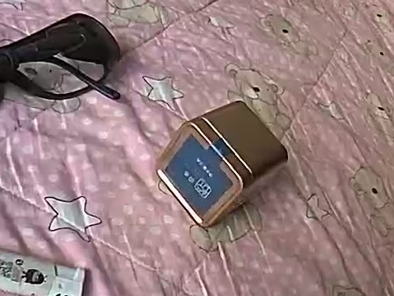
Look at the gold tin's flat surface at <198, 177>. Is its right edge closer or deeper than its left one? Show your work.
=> Normal (right, down, forward): [-0.54, 0.29, -0.79]
Result: Closer
